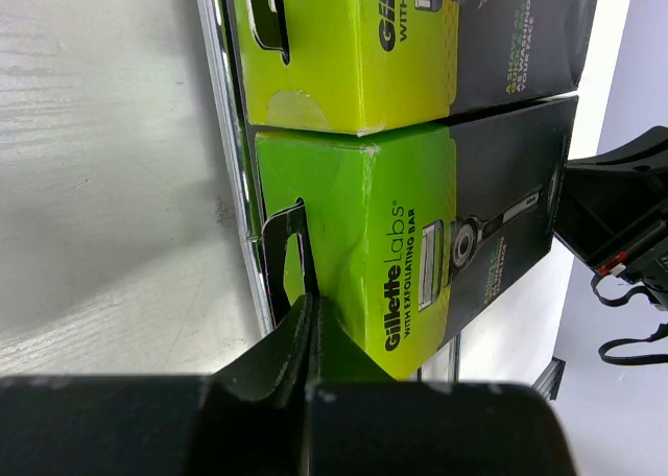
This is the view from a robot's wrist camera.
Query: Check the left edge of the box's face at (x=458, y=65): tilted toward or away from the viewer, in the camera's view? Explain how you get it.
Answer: Normal (right, down, forward): x=0.70, y=0.23, z=-0.67
Result: toward
